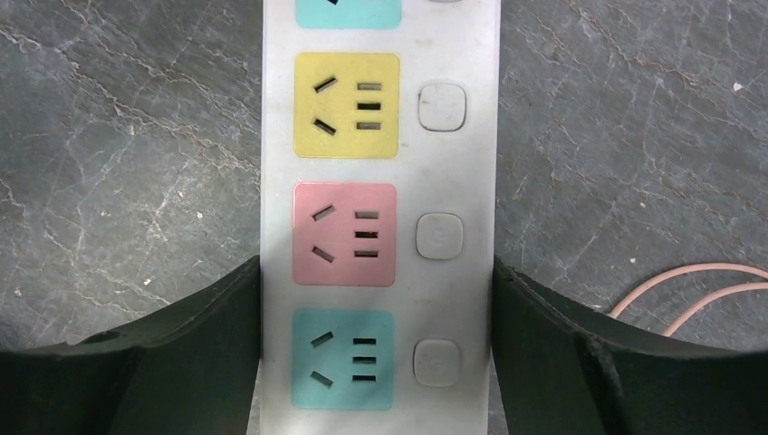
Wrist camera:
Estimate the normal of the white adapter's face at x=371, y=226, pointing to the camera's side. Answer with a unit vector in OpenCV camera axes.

(0.09, 0.05, -0.99)

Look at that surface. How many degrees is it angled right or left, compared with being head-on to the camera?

right by 3°

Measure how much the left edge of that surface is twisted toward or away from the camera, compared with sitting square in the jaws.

toward by 5°

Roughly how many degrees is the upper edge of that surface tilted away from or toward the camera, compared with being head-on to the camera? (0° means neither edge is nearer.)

toward by 4°

